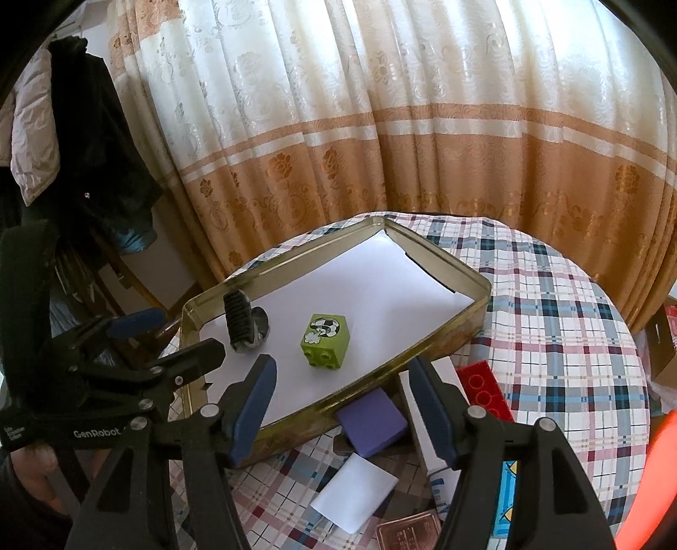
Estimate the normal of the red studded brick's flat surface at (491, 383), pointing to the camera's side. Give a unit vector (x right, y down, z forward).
x=-0.34, y=-0.74, z=-0.59

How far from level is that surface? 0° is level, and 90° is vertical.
6°

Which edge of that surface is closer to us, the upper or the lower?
lower

